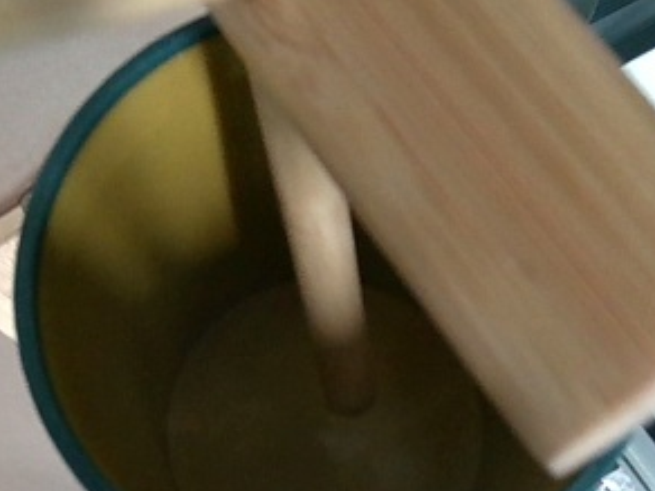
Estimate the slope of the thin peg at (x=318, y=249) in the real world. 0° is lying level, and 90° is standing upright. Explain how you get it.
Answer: Ends: upper (x=274, y=78); lower (x=359, y=412)
Axis, lower to upper (right, down, forward): x=-0.14, y=-0.57, z=-0.81
Up: x=0.54, y=0.74, z=-0.40
Result: 10°
